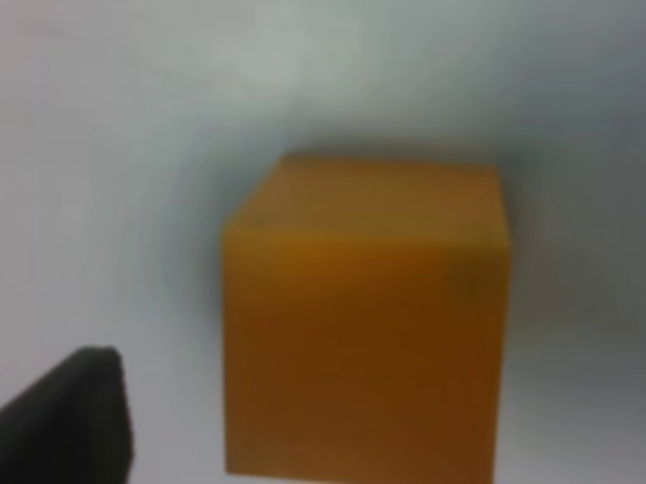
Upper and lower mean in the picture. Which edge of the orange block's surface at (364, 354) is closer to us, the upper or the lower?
Upper.

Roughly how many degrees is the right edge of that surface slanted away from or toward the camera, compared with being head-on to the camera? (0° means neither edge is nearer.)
Toward by 6 degrees.

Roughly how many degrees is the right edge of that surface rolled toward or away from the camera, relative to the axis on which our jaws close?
Toward by 7 degrees.

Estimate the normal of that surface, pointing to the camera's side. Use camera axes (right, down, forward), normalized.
[-0.14, 0.30, -0.94]

